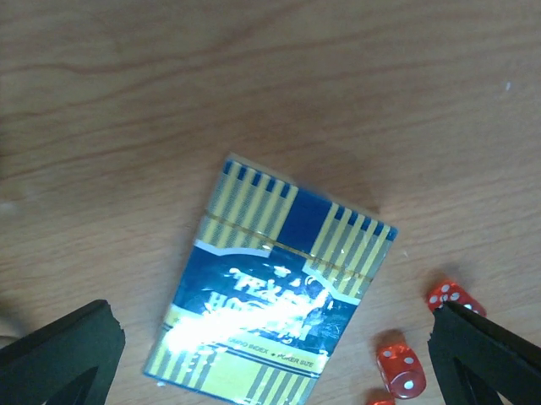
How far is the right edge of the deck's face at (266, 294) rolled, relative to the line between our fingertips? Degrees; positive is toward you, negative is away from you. -4
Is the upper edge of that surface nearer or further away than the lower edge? Nearer
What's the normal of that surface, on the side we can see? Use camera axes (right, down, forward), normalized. [0.05, 0.23, -0.97]
